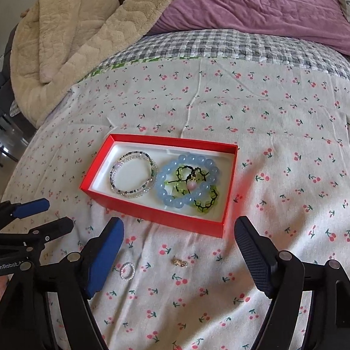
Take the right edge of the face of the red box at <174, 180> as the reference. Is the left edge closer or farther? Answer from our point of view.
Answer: farther
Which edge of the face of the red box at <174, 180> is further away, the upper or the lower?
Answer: the upper edge
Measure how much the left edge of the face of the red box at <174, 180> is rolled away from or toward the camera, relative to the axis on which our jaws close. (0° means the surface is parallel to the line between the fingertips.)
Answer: 14° away from the camera
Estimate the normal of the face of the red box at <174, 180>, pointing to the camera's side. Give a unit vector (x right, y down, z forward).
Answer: [-0.25, -0.43, -0.87]
